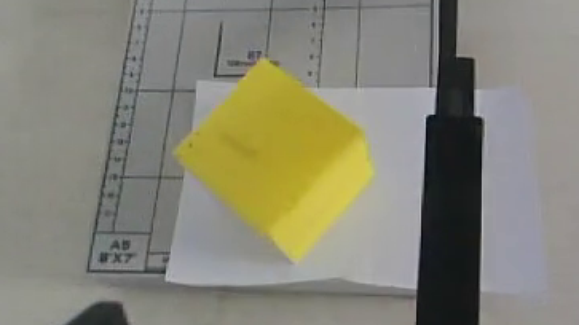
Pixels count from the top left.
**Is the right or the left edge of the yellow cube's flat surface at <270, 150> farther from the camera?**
left

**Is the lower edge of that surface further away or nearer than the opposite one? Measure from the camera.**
nearer

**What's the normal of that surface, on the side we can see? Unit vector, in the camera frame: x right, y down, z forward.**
(-0.22, -0.35, -0.91)

